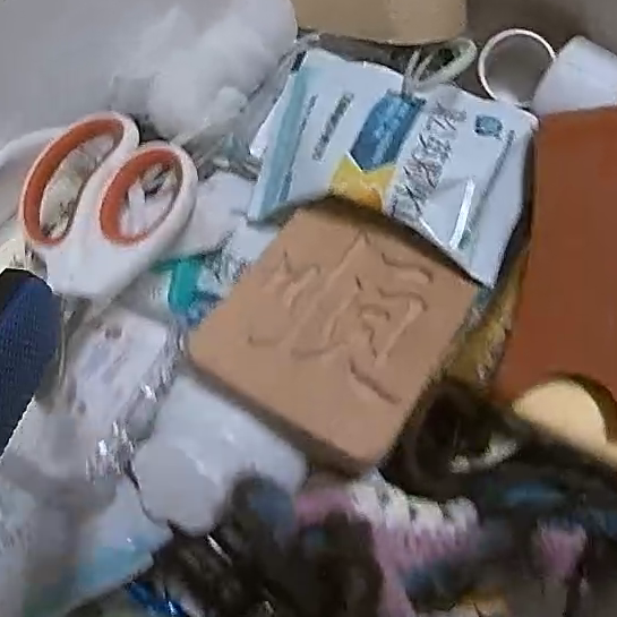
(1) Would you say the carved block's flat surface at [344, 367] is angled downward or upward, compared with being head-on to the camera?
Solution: upward
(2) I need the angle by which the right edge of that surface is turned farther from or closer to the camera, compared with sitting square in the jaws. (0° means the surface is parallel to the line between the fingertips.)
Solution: farther from the camera by 4 degrees
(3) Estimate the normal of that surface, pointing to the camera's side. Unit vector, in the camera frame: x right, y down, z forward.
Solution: x=0.02, y=-0.49, z=-0.87
